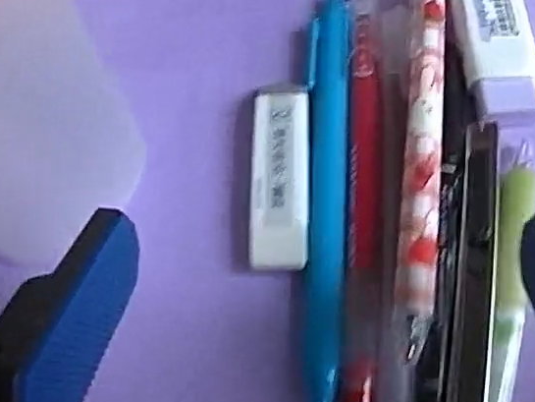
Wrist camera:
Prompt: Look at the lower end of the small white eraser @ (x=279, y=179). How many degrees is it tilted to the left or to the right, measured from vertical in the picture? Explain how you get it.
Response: Ends: lower (x=281, y=271); upper (x=279, y=86)
Result: 0 degrees

